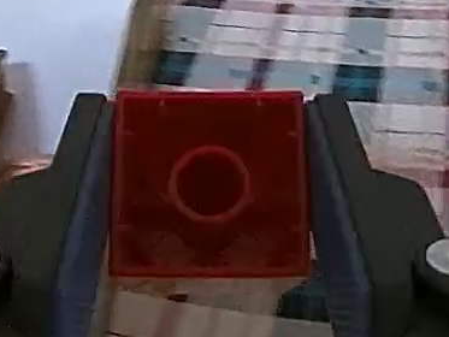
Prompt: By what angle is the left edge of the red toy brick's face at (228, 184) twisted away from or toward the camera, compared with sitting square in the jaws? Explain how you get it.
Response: Normal (right, down, forward): x=0.05, y=-0.12, z=-0.99
Line between the fingertips: x=1.00, y=0.00, z=0.03
Result: 1° toward

